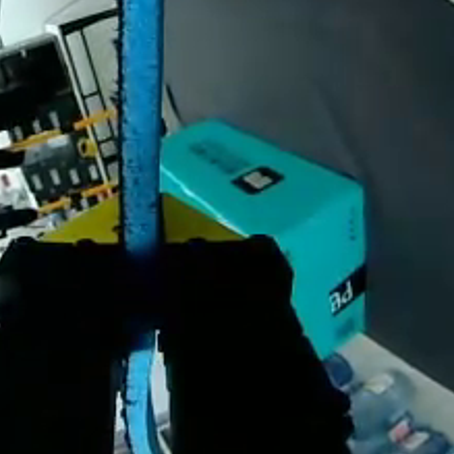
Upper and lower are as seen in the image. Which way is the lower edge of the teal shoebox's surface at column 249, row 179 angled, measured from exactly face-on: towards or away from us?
Towards
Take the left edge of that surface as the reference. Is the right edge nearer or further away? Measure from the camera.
Nearer
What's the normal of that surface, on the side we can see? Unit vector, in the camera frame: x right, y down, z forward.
(-0.19, -0.79, -0.59)
